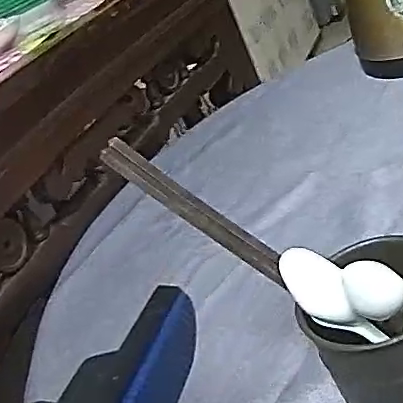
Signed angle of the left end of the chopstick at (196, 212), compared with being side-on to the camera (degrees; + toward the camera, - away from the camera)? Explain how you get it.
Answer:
Ends: left (105, 146); right (288, 275)
Axis, right to left (right, down, forward): (-0.82, -0.57, -0.04)
Result: 3
